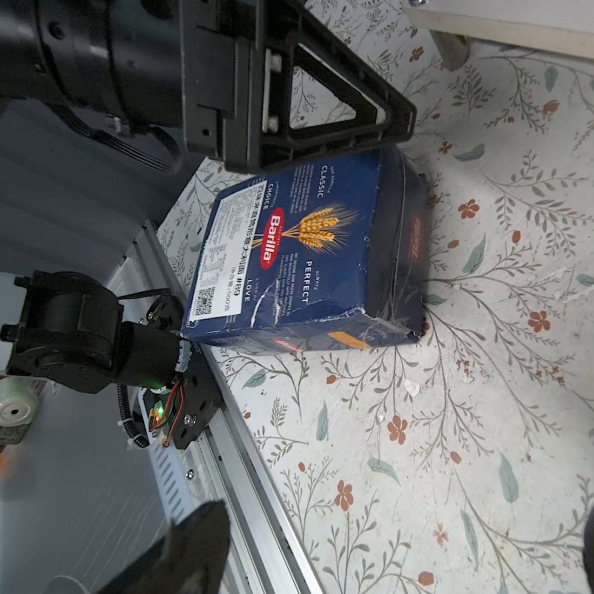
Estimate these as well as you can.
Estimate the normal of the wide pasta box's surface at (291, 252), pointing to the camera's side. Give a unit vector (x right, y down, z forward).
(-0.68, -0.35, -0.65)
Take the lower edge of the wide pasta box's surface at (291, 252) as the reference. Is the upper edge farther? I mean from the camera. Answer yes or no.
Yes.
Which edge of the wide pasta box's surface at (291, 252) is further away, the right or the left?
Left.
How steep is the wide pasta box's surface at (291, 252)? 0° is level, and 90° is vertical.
2°.
